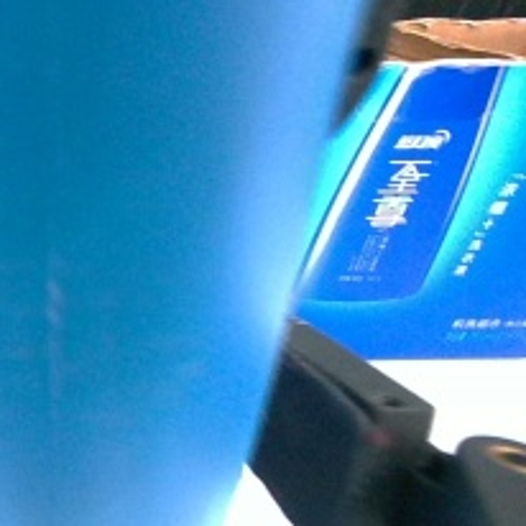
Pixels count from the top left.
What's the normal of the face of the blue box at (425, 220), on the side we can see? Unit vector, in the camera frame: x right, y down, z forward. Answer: x=0.38, y=0.52, z=-0.77
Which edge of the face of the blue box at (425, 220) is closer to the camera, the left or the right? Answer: Left
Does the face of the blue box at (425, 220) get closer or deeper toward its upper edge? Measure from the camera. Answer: Closer
